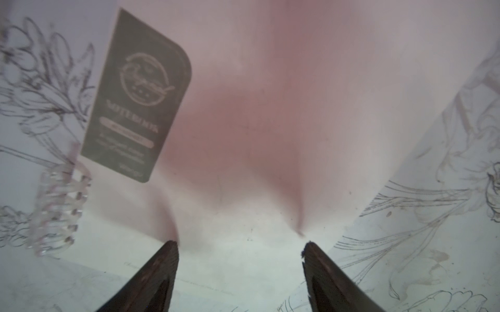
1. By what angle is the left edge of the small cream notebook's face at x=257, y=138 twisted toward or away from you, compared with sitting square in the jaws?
7 deg toward me
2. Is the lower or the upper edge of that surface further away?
The lower edge
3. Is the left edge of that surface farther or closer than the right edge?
Closer
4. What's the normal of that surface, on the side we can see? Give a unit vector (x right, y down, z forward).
x=0.16, y=0.38, z=-0.91
